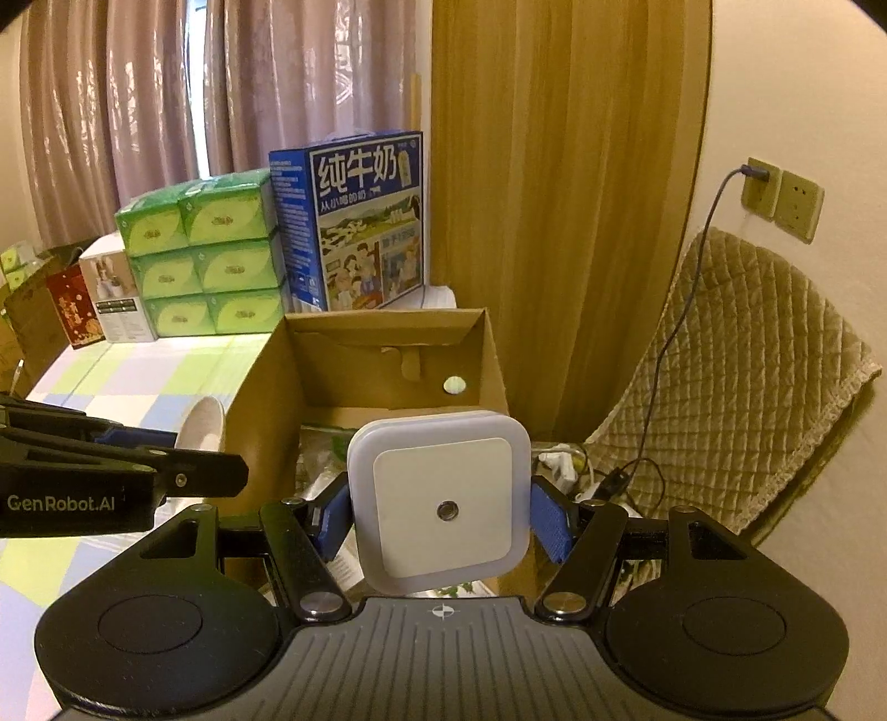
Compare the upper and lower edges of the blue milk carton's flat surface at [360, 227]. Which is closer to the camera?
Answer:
upper
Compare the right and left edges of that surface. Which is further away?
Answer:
right
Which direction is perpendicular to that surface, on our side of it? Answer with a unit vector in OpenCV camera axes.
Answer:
x=0.79, y=0.36, z=-0.49
